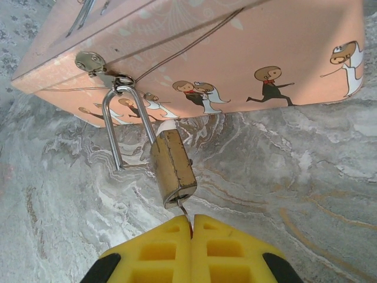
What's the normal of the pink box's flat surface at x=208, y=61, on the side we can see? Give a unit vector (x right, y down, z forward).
x=-0.20, y=0.93, z=-0.31
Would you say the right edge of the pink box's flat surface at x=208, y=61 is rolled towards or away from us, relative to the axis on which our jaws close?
towards
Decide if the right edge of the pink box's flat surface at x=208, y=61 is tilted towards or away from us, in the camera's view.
towards
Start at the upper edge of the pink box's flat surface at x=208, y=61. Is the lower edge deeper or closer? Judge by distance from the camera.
deeper
